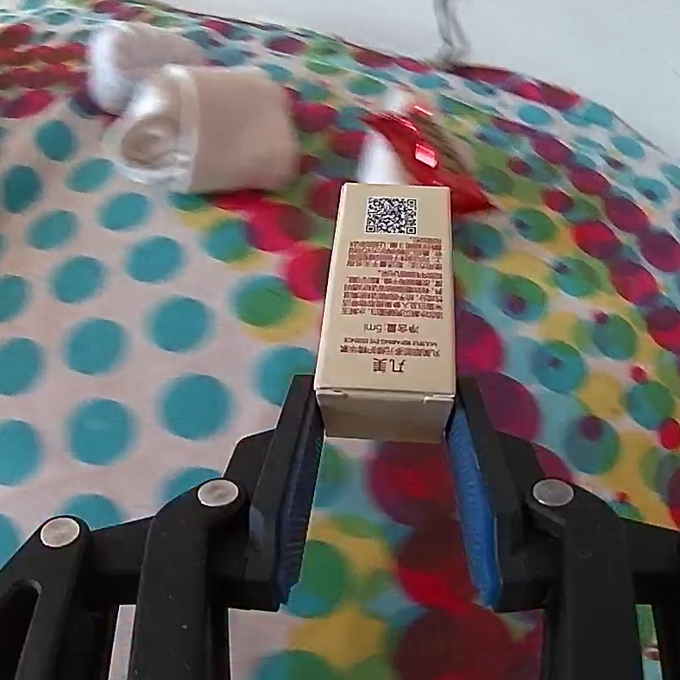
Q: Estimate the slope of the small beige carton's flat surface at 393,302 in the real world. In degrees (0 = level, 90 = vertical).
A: 10 degrees
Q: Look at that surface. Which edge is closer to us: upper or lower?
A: The lower edge
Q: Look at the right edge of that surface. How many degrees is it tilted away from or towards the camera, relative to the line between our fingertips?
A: 0 degrees
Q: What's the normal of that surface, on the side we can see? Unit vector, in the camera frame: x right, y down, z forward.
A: [-0.07, -0.49, -0.87]
